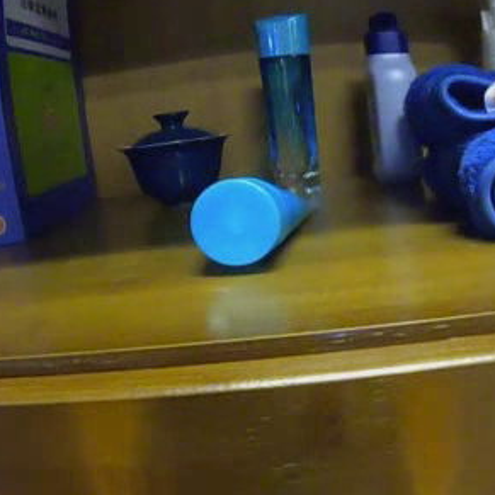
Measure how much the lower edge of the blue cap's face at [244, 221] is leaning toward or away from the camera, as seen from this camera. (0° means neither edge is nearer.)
1° away.
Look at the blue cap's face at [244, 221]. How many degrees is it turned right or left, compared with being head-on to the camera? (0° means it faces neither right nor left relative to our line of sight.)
6° left.
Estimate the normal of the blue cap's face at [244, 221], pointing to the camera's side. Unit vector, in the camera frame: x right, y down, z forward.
(-0.11, 0.06, -0.99)
